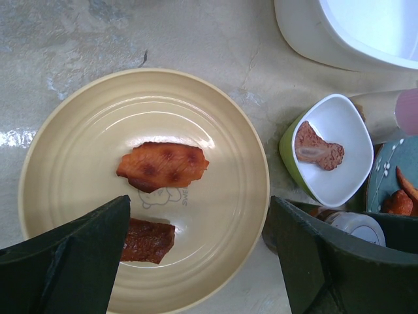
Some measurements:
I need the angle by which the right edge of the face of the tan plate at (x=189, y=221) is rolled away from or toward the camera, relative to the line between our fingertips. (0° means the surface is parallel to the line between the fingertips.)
Away from the camera by 23 degrees

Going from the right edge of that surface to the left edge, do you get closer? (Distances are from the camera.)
Yep

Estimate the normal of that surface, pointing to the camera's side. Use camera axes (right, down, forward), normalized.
x=0.39, y=-0.03, z=-0.92

